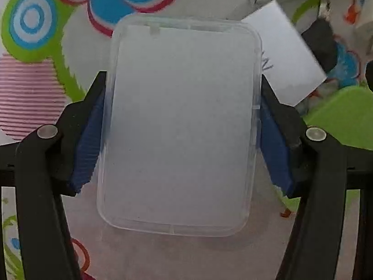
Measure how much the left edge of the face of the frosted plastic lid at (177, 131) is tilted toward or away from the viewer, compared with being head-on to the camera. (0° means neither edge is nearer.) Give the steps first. Normal (right, down, forward): (0.03, 0.11, -0.99)
Result: 0°
